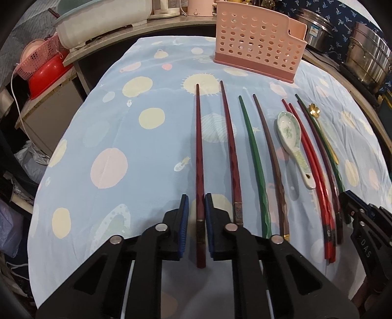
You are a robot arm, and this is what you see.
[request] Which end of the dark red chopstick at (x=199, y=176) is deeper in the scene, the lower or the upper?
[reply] Upper
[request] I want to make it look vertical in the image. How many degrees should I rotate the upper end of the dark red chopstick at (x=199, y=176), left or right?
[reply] Turn it right by 1°
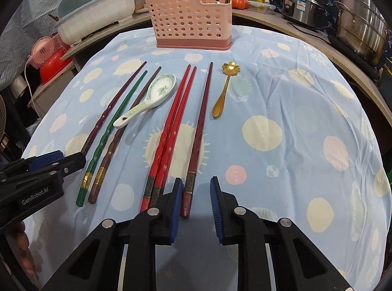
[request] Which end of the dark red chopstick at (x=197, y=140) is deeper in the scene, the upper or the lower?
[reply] Upper
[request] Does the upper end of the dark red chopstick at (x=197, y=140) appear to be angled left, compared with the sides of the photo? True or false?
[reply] False
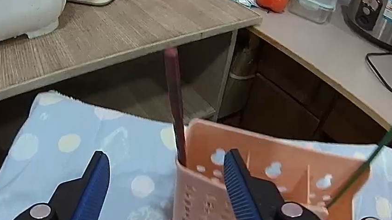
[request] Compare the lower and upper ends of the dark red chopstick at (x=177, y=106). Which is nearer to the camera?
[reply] Upper
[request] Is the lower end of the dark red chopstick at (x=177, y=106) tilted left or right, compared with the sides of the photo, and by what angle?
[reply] Right by 6°
